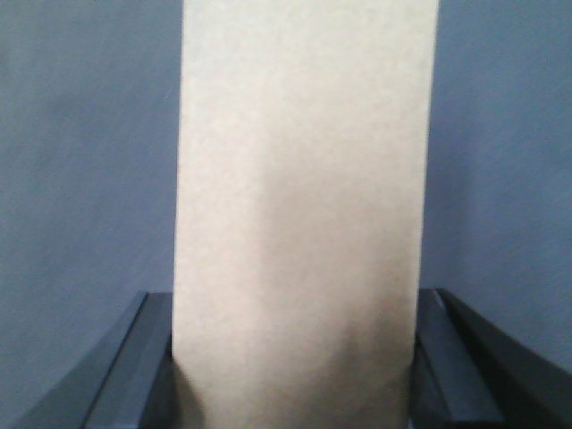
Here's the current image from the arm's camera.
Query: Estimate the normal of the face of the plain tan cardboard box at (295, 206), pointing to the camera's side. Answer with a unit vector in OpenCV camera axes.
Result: (0.00, 0.08, -1.00)
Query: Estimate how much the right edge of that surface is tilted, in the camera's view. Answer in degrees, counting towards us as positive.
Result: -1
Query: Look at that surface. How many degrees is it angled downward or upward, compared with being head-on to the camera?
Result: 3 degrees downward.
